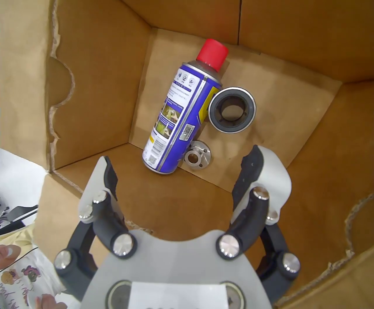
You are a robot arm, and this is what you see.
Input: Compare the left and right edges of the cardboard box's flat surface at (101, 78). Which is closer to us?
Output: The left edge.
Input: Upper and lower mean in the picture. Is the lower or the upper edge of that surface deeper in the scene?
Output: The lower edge.
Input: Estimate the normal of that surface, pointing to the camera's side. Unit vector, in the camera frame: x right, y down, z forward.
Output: (0.89, 0.42, -0.19)
